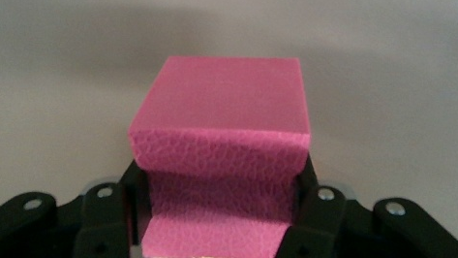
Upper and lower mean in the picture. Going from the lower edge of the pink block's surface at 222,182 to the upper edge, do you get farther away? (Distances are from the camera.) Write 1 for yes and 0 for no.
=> 0
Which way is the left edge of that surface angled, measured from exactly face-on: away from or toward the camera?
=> Away
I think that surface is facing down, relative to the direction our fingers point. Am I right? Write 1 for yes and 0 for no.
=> 1
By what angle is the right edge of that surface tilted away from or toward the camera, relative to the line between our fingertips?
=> 3 degrees toward
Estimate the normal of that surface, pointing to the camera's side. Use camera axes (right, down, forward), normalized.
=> x=-0.10, y=0.62, z=-0.78
